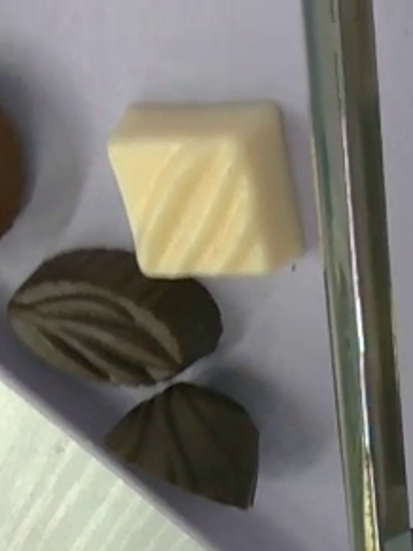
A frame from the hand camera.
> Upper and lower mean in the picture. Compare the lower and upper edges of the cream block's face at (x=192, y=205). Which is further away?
The lower edge.
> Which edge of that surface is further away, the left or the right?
The left edge.
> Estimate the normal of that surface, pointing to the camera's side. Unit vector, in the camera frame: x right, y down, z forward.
x=-0.36, y=0.36, z=-0.86
